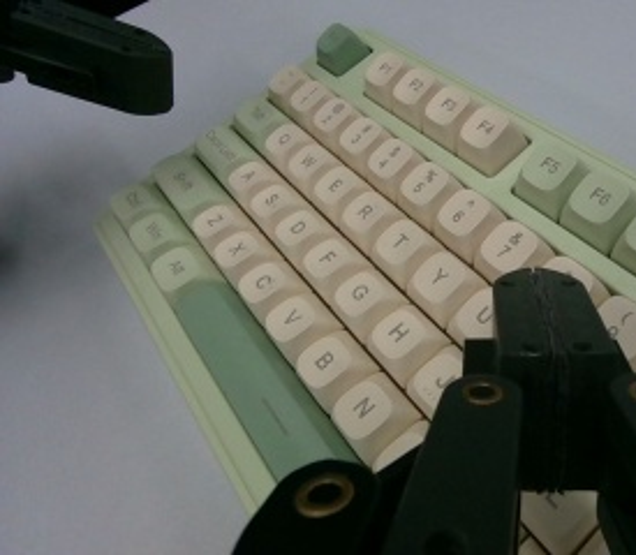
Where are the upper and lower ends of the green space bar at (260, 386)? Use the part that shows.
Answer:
(191, 287) and (328, 482)
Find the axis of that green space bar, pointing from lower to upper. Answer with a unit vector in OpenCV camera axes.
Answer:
[-0.48, -0.53, 0.70]
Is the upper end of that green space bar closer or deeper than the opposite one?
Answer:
deeper
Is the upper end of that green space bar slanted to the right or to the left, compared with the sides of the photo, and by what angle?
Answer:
35° to the left
